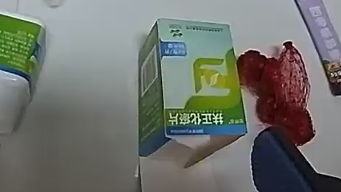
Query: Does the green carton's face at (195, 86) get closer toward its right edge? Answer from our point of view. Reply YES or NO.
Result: NO
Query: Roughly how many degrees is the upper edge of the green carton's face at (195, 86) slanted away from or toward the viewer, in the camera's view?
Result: 25° away from the viewer
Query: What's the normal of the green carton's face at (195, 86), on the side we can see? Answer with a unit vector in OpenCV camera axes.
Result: (0.26, -0.38, -0.89)
